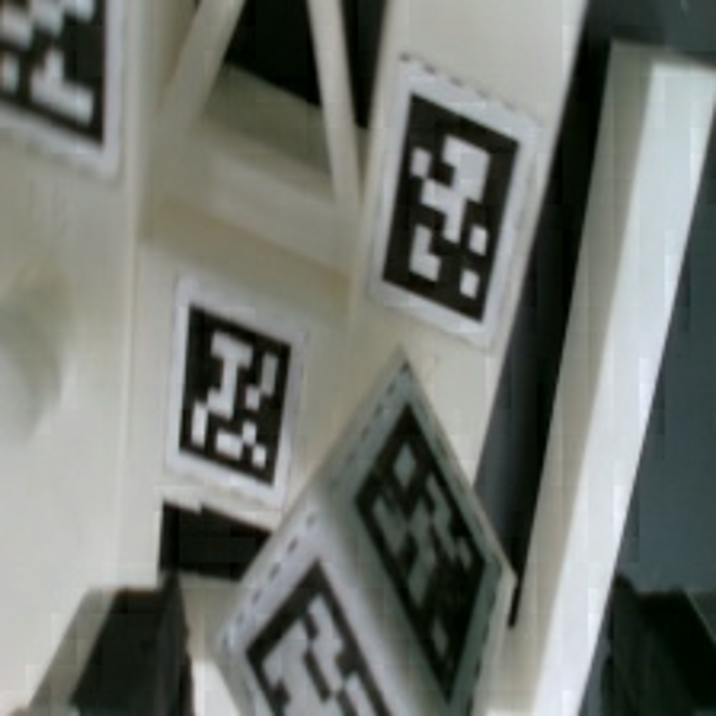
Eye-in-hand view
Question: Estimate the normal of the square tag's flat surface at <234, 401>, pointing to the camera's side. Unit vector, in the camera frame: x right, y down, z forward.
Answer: [-0.03, 0.39, -0.92]

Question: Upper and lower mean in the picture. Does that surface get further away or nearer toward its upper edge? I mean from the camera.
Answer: Nearer.

